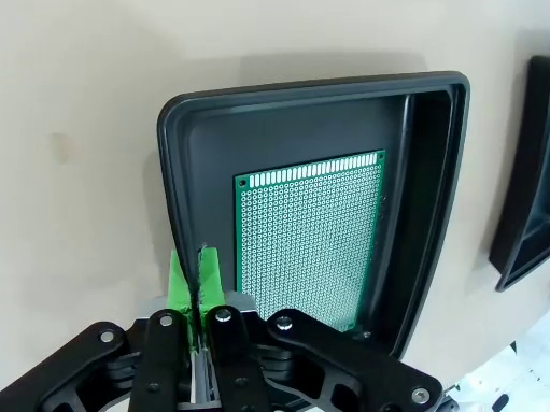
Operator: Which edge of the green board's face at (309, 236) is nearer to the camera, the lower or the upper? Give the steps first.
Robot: Normal (right, down, forward): x=0.39, y=0.45, z=-0.80
Result: Upper.
